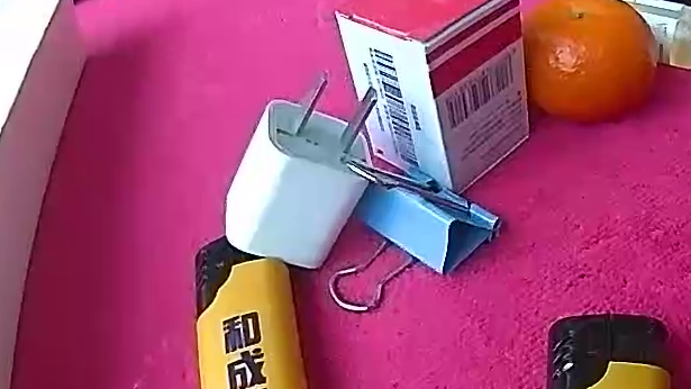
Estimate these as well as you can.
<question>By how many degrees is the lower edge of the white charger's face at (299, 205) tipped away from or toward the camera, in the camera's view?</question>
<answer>Away by 32°.</answer>
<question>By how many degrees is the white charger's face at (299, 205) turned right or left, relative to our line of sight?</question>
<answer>Right by 9°.</answer>
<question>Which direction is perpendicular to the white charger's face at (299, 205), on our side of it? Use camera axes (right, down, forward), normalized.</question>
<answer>(0.18, 0.52, -0.83)</answer>
